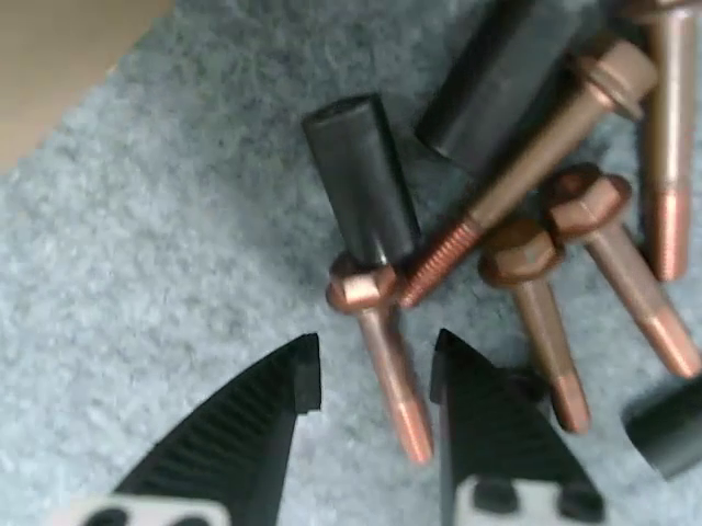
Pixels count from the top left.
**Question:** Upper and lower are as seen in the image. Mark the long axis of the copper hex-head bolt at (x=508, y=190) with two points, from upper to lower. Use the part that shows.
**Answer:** (x=642, y=51) and (x=399, y=303)

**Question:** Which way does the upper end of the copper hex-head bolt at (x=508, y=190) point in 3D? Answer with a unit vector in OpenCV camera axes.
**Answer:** (0.59, -0.69, -0.42)

